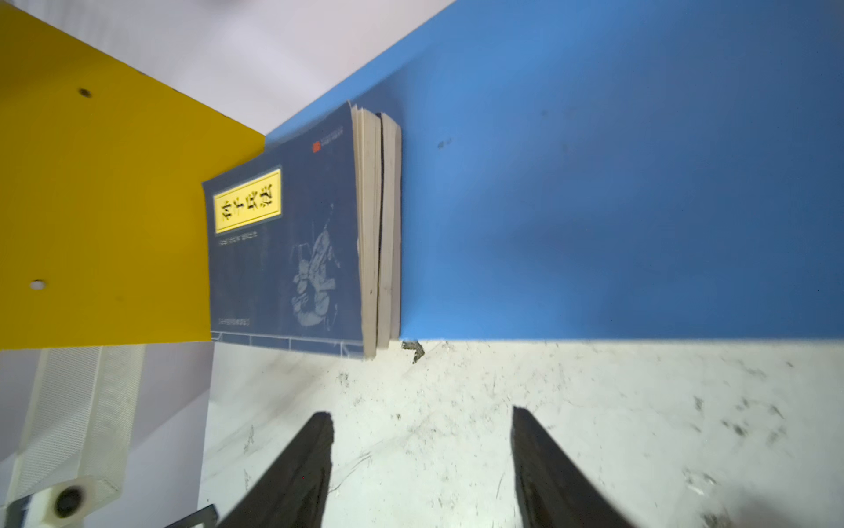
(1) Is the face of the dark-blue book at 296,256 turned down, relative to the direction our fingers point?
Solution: no
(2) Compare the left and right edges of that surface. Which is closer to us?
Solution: right
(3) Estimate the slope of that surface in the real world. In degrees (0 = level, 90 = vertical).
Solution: 7°
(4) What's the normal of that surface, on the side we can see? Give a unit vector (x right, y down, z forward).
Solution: x=-0.55, y=-0.01, z=-0.83
